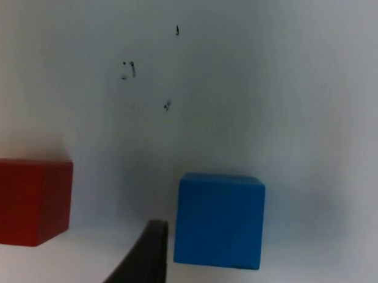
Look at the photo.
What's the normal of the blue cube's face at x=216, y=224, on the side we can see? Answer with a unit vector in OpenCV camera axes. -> [-0.06, -0.05, -1.00]
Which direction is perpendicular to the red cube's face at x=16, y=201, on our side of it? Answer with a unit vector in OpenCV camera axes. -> [-0.06, -0.06, -1.00]
